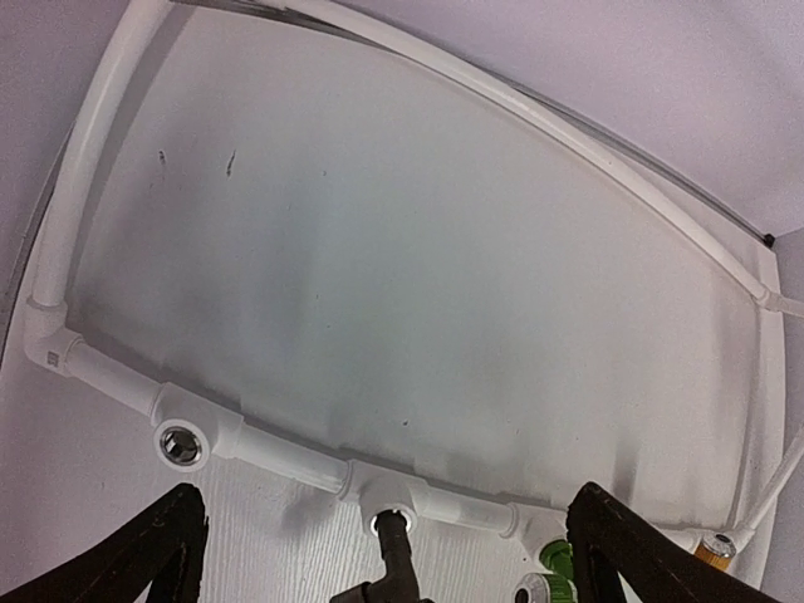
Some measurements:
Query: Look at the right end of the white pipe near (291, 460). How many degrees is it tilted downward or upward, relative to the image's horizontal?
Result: 21° down
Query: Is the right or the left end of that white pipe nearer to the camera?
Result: left
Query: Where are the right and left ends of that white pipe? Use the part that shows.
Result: (345, 480) and (238, 438)
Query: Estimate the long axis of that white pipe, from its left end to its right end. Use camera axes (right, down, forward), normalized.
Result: [0.85, 0.44, 0.30]
